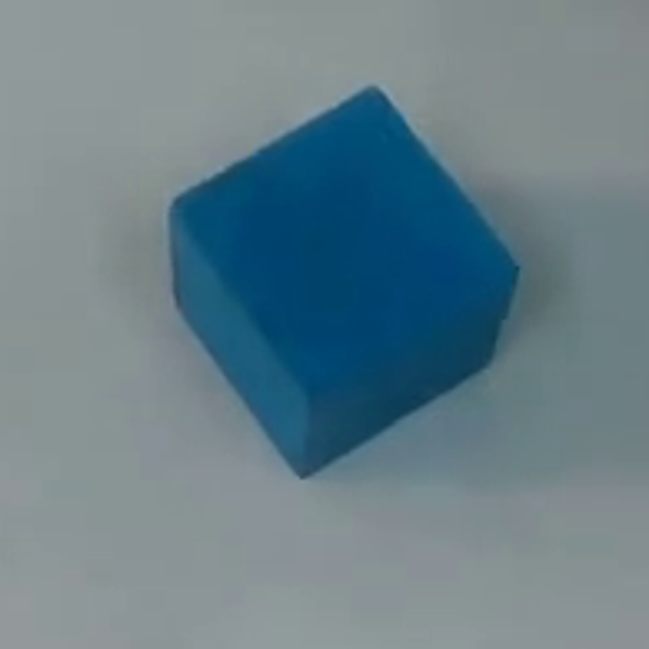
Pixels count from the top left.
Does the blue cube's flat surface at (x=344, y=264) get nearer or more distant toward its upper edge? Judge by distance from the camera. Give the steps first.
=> Normal (right, down, forward): [0.04, -0.40, -0.91]
Result: More distant
